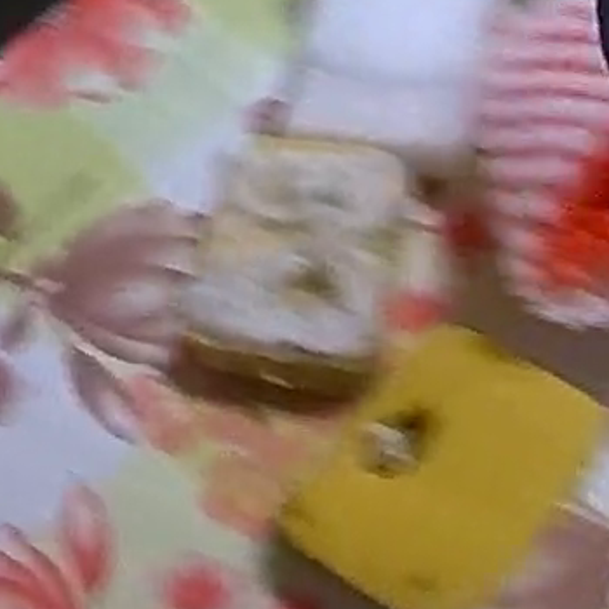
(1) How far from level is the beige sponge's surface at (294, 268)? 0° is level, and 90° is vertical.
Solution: 2 deg
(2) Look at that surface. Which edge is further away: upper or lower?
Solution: upper
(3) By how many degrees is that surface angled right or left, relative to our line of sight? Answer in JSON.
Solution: {"direction": "left", "degrees": 7}
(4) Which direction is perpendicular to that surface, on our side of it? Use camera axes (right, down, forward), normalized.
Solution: x=-0.10, y=-0.30, z=-0.95
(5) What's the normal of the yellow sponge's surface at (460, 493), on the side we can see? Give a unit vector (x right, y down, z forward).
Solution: x=-0.04, y=-0.28, z=-0.96
